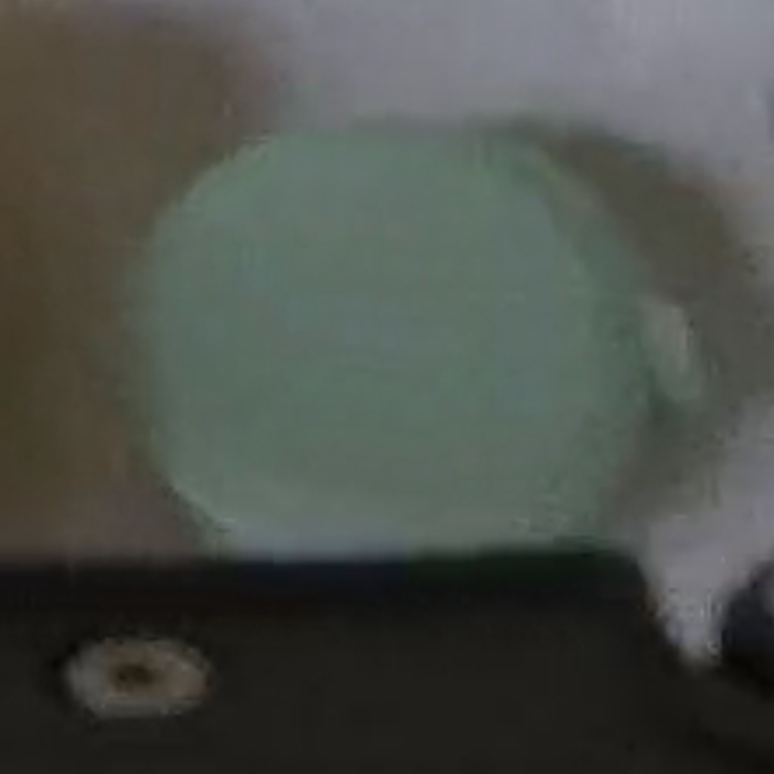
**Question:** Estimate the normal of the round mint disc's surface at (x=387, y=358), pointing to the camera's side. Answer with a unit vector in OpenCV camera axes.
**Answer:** [-0.01, -0.45, -0.89]

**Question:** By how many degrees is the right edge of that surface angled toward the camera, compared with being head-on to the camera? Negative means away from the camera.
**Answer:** 1

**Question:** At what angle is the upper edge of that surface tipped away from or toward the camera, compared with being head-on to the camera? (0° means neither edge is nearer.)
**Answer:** Away from the camera by 27 degrees

